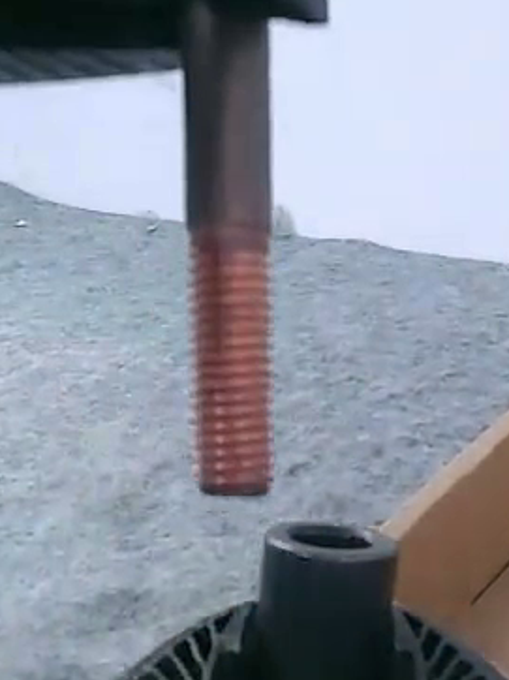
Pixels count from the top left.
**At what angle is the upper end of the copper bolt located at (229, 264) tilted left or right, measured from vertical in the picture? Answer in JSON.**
{"direction": "left", "degrees": 2}

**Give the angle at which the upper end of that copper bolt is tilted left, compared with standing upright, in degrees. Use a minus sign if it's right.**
-7

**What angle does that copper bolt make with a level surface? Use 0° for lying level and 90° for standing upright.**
65 degrees

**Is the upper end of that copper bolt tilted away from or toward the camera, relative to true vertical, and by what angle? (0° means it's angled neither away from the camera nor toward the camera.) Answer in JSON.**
{"direction": "away", "degrees": 24}

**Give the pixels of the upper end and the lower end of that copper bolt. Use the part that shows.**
(221, 1) and (236, 495)

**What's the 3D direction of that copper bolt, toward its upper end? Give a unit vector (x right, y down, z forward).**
x=-0.02, y=-1.00, z=0.04

